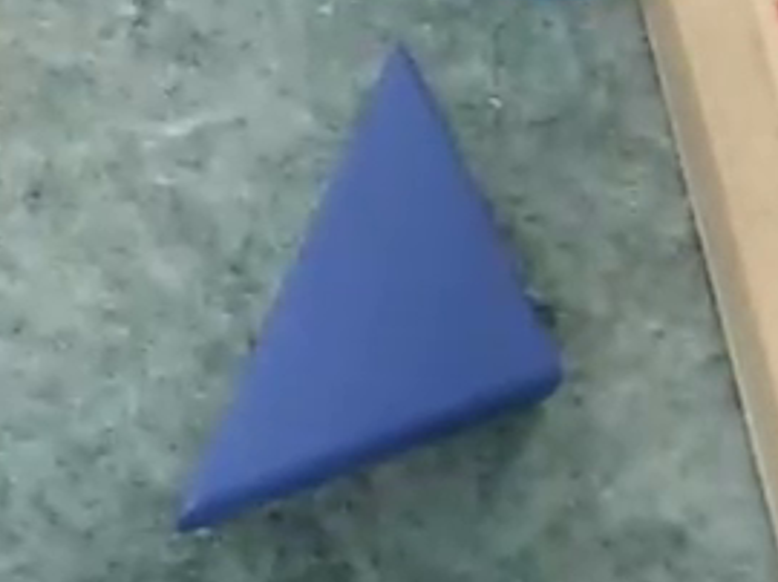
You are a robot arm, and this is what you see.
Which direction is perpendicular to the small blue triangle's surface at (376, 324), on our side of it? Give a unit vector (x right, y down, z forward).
x=0.08, y=-0.41, z=-0.91
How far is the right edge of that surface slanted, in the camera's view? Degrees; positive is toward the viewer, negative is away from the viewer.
-4
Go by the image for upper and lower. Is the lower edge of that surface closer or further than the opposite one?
Closer.
